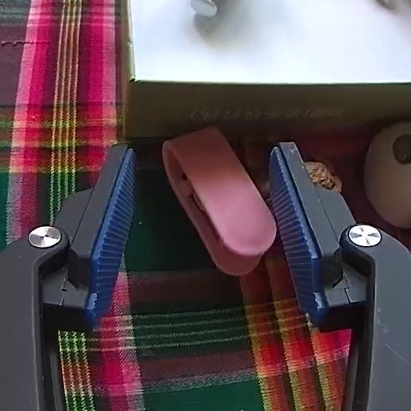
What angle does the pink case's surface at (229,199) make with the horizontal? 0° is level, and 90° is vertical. 3°
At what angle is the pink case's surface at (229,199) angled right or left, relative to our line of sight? 13° right
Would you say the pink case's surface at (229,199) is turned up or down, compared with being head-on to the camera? up
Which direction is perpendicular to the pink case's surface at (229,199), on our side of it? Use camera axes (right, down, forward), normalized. (0.17, -0.34, -0.92)
